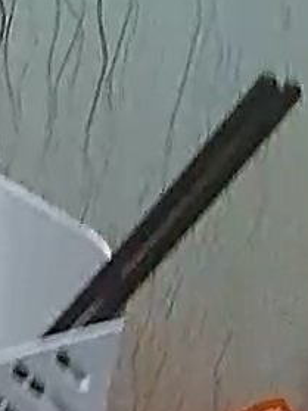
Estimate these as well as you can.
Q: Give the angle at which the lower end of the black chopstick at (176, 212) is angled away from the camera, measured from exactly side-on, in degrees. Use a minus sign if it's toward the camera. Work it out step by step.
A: Ends: lower (60, 345); upper (287, 77)
Axis, upper to lower (right, down, forward): (-0.65, 0.75, 0.15)
Result: 8
